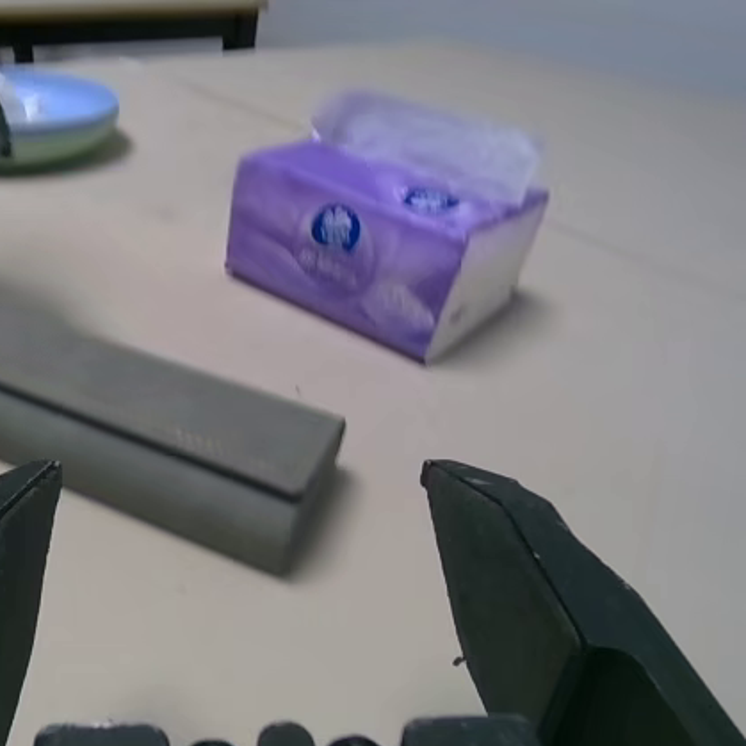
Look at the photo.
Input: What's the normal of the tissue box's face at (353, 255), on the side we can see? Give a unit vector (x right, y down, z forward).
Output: [-0.49, 0.29, -0.82]
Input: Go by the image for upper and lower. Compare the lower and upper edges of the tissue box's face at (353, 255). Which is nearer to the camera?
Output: The upper edge
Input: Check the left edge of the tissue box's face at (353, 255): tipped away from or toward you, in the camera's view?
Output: Away from me
